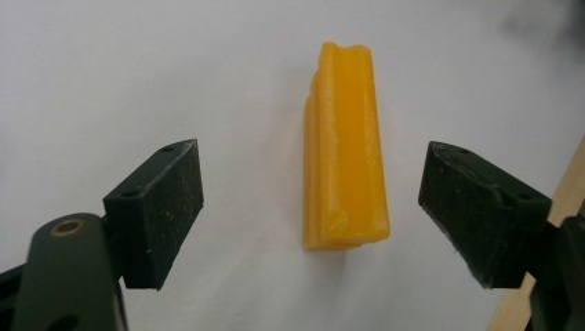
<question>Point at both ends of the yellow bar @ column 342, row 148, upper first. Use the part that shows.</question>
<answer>column 343, row 42 and column 341, row 251</answer>
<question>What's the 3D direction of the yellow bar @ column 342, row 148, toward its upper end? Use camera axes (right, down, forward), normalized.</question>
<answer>[0.06, -0.94, 0.33]</answer>
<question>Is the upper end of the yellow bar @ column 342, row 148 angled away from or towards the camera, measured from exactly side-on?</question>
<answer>Away</answer>
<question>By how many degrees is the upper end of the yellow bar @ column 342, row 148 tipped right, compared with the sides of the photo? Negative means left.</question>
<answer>1</answer>
